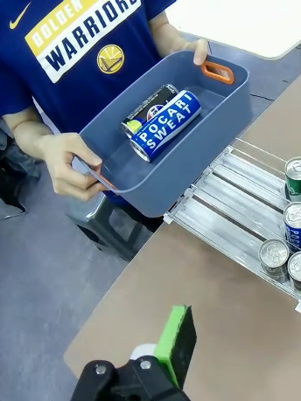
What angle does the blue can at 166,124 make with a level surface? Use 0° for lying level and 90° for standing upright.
1°
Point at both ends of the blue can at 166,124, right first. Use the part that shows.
196,96 and 137,153
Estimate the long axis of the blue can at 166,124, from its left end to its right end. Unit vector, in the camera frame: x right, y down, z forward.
(0.67, -0.74, 0.07)
